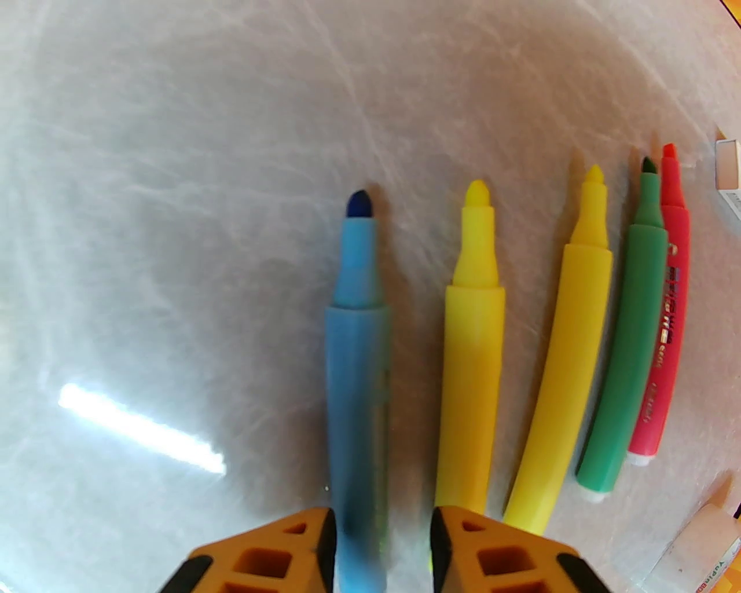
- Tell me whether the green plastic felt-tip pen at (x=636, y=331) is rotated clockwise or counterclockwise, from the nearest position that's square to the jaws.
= CW
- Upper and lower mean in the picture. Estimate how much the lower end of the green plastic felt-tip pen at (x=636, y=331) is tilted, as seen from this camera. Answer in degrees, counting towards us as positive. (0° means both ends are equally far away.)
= -1
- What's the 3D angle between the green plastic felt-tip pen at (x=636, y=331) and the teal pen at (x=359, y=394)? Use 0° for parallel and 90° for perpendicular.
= 9 degrees
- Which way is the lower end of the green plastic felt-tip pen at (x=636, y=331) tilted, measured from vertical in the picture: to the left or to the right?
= left
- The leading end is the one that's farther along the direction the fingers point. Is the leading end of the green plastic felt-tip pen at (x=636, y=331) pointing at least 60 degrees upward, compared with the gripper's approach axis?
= yes
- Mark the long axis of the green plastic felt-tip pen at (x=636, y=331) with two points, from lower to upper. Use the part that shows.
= (x=585, y=499) and (x=650, y=157)
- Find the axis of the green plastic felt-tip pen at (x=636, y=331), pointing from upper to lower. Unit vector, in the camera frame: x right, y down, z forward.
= [-0.16, 0.99, 0.06]
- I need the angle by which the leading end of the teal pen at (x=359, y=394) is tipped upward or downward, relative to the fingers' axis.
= up by 70 degrees
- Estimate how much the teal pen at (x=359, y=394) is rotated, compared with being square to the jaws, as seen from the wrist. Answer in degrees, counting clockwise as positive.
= 1
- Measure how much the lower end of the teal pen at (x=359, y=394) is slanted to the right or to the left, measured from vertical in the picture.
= 0 degrees
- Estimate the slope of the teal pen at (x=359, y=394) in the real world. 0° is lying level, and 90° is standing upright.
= 2 degrees
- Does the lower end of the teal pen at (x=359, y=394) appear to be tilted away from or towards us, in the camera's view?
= away
